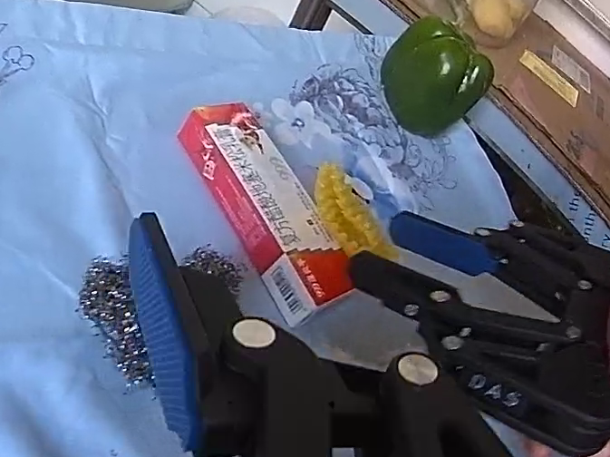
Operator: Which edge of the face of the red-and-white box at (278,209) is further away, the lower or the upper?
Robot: upper
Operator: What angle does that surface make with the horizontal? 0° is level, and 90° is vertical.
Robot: 1°
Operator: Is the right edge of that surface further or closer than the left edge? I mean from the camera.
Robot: further
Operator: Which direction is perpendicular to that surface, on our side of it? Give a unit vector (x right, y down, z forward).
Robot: x=0.49, y=-0.55, z=-0.67
